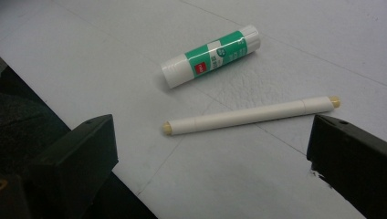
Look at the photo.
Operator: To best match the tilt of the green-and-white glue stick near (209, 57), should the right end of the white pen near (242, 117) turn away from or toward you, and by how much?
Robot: Turn it away from me by 5 deg.
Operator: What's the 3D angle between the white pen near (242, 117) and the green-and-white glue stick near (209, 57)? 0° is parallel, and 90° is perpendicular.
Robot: 16 deg.
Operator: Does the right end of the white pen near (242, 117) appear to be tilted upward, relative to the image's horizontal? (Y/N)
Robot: Y
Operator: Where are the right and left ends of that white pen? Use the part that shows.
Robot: (340, 102) and (162, 129)
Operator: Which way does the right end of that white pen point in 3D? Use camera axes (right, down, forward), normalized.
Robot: (0.98, -0.16, -0.10)
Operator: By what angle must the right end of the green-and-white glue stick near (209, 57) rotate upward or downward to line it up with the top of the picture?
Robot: Turn it down by 24 deg.
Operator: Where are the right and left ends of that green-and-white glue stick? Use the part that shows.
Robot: (259, 35) and (163, 77)
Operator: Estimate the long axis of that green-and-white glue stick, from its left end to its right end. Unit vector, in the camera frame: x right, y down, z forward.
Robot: (0.91, -0.41, 0.02)
